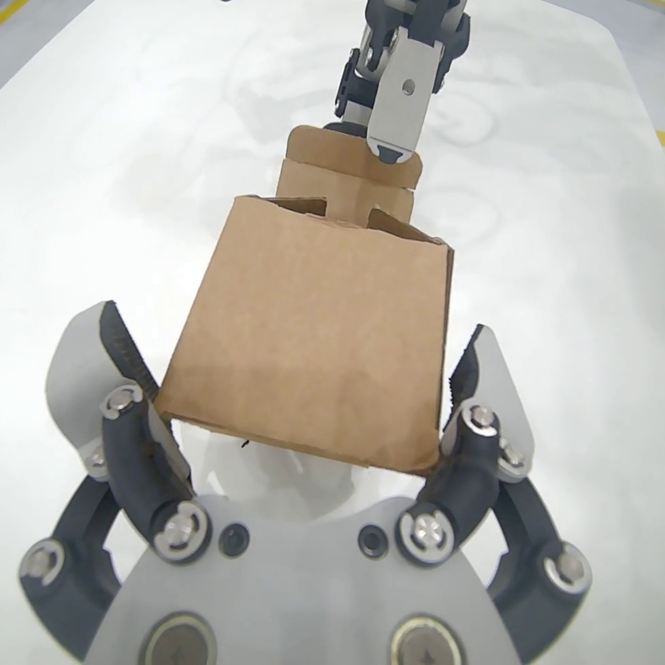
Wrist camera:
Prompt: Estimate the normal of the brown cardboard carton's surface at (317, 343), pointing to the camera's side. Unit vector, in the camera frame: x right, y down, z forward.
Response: (0.14, -0.37, -0.92)

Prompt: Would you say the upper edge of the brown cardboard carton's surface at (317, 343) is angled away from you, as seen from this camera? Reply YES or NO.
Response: YES

